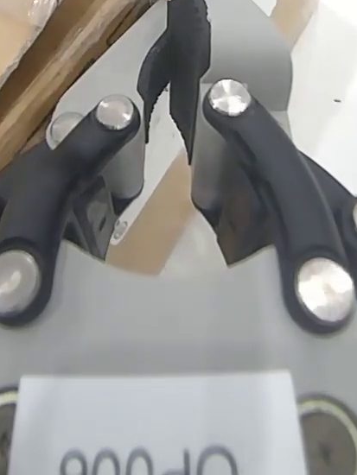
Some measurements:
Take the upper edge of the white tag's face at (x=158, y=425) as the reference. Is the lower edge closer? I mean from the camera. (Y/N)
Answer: Y
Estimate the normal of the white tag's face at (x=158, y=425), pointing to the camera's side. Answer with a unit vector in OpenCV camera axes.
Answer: [0.02, -0.51, -0.86]
